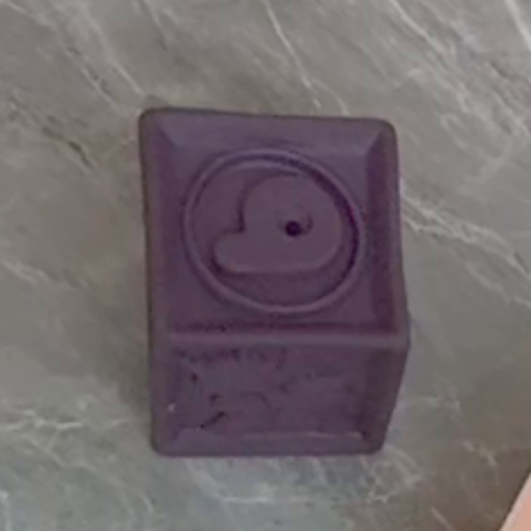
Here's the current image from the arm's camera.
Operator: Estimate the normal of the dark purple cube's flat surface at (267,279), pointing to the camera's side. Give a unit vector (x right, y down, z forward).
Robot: (0.02, -0.44, -0.90)
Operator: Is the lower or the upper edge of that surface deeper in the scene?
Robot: The upper edge.
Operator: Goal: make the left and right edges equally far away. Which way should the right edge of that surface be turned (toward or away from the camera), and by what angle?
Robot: Turn it 1 degree toward the camera.
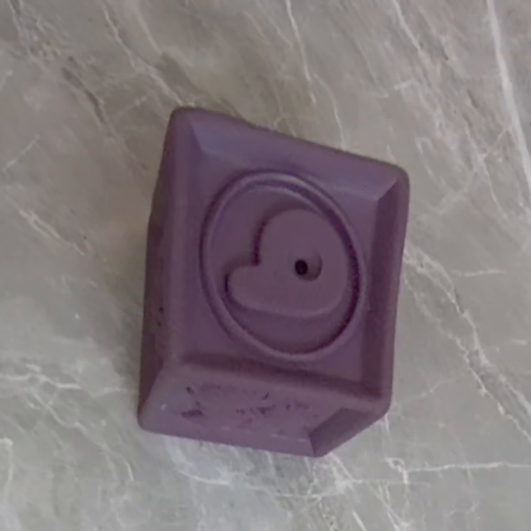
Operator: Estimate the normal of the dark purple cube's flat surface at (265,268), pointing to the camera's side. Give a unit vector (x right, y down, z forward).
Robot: (0.23, -0.34, -0.91)
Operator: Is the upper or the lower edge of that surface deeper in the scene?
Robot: The upper edge.
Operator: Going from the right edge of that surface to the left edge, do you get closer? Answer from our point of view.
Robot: Yes.
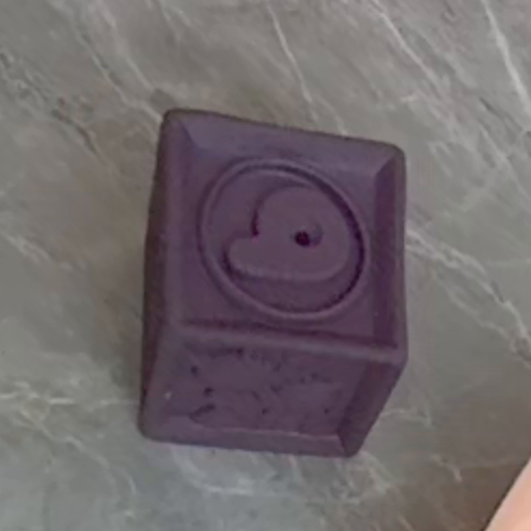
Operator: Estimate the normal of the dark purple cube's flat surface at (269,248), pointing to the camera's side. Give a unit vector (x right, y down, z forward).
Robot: (0.13, -0.42, -0.90)
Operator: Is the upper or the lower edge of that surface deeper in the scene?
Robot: The upper edge.
